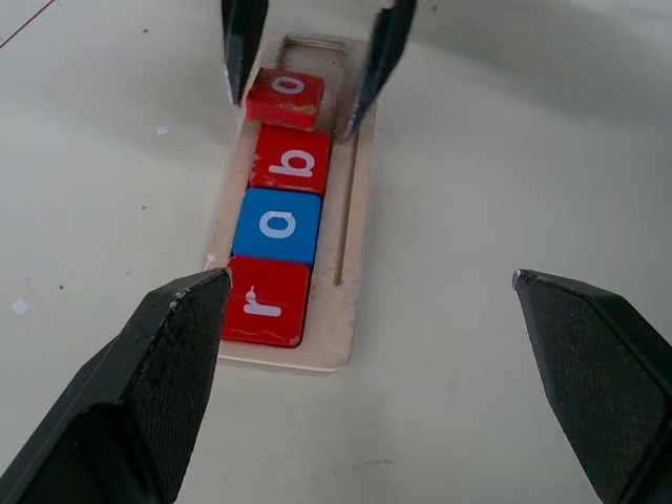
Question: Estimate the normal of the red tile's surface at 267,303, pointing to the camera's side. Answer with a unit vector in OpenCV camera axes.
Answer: (0.07, -0.45, -0.89)

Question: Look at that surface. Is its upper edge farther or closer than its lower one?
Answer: Farther

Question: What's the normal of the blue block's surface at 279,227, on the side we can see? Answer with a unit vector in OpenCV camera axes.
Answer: (0.05, -0.42, -0.91)

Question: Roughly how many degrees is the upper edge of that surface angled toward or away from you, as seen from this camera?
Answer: Away by 28°

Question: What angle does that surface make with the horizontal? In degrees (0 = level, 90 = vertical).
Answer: 1°

